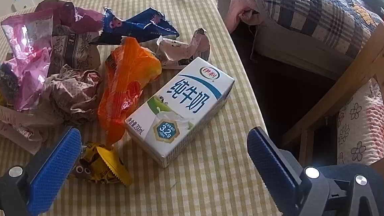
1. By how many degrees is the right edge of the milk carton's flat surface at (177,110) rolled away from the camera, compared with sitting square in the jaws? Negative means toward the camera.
-3
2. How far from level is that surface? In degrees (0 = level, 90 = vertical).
1 degree
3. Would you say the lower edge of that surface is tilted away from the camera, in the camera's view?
no
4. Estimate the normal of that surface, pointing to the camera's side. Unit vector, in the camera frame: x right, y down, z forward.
x=0.07, y=-0.48, z=-0.87
